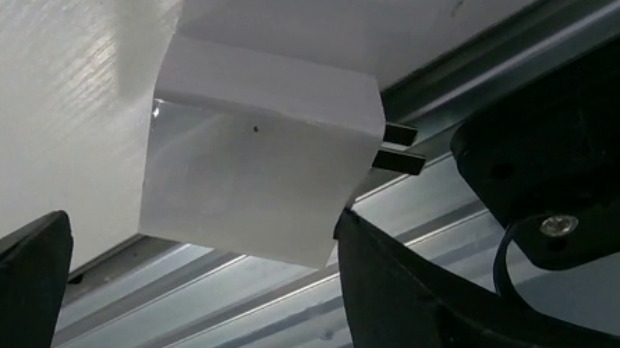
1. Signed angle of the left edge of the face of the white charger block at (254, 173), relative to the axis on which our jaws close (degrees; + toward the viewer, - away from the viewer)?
-5
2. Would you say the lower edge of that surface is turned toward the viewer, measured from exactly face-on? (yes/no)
No.
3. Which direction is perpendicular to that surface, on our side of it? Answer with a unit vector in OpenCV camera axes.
(0.03, 0.65, -0.76)
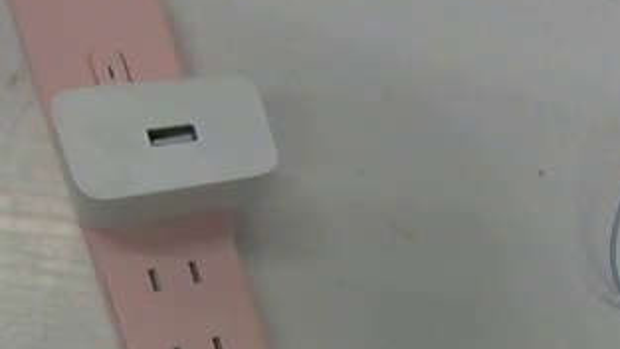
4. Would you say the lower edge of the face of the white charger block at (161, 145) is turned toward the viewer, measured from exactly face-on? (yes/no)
Yes.
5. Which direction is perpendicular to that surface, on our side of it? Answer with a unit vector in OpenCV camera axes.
(0.22, -0.23, -0.95)
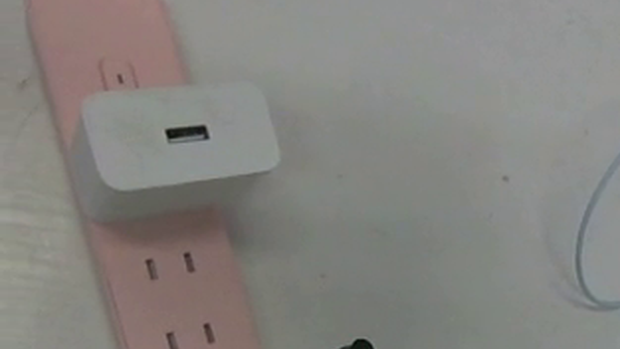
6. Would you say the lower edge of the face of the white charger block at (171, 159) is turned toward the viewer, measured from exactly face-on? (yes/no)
Yes.
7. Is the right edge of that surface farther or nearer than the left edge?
Farther.
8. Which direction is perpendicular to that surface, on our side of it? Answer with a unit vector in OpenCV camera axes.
(0.29, -0.25, -0.92)
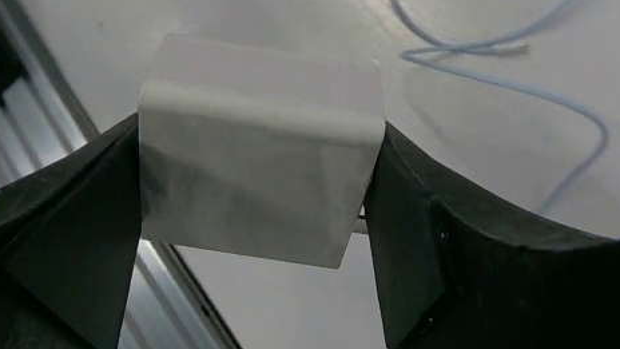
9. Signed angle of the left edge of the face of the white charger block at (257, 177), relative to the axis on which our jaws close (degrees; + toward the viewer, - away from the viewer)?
-3
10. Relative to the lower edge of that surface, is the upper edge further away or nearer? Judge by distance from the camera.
Nearer.
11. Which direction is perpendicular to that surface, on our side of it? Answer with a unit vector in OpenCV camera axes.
(-0.02, 0.71, -0.70)
